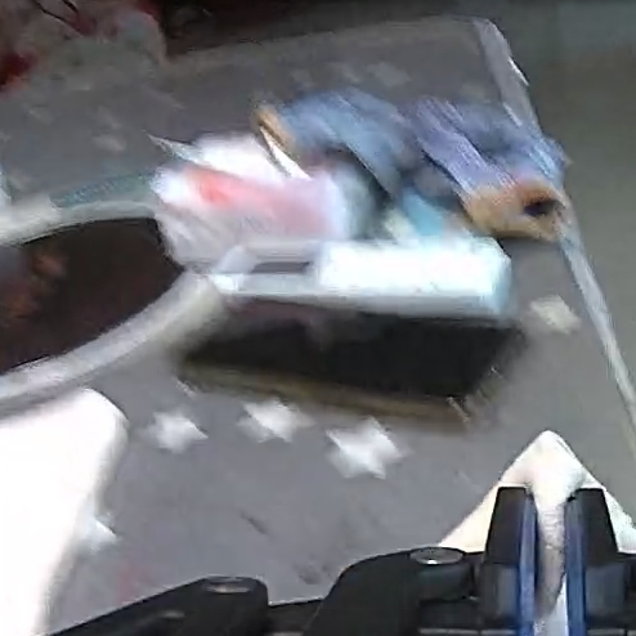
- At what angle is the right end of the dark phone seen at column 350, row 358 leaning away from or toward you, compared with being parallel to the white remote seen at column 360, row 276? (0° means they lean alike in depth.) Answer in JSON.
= {"direction": "toward", "degrees": 2}
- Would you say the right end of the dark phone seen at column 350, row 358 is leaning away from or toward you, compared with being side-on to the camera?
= toward
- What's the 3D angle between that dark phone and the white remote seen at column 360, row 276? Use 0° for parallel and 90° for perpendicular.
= 3°
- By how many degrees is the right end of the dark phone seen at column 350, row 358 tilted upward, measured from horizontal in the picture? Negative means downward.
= -7
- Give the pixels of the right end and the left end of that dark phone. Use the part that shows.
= column 519, row 377 and column 182, row 338
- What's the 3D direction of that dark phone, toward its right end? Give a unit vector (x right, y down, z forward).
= x=0.87, y=0.08, z=-0.49
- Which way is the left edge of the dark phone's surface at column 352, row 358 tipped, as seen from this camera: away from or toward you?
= away
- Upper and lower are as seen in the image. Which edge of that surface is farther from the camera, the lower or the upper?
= upper
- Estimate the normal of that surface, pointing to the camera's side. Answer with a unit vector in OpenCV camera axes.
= x=-0.19, y=-0.85, z=-0.48
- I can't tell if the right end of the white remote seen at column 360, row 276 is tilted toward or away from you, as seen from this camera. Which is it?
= toward
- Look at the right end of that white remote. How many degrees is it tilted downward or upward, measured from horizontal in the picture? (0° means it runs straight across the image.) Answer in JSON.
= {"direction": "down", "degrees": 2}
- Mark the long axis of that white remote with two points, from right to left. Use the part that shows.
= column 512, row 283 and column 209, row 269
